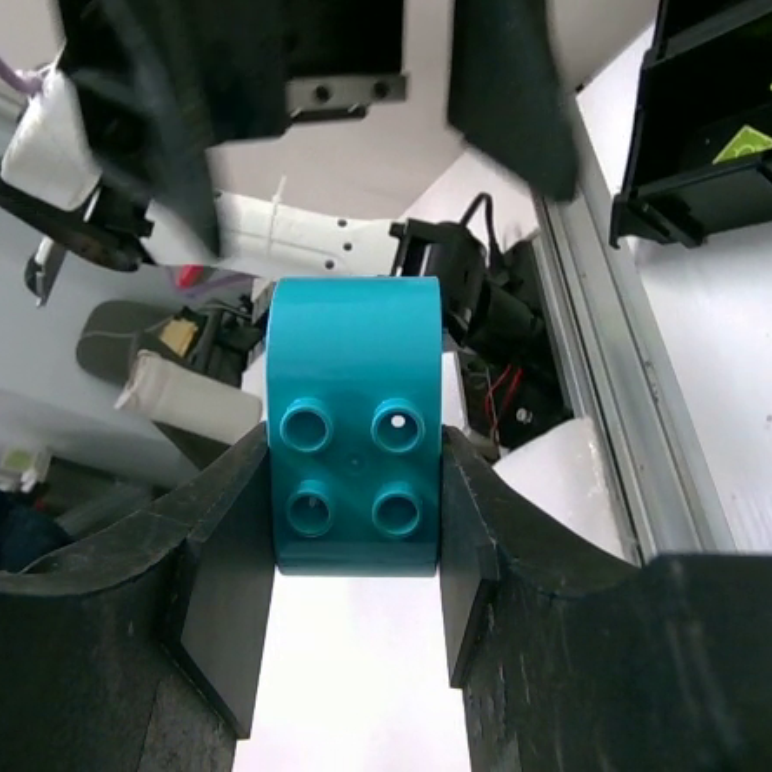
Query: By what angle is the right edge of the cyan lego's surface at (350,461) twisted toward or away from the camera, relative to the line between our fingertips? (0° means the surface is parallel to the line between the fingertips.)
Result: 1 degree toward
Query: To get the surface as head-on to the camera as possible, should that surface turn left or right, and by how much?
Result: turn it 4 degrees right
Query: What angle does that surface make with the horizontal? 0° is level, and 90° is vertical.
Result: 63 degrees
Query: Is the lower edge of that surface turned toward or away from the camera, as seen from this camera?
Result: away
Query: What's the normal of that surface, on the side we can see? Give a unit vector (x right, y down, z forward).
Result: (-0.02, 0.18, -0.98)
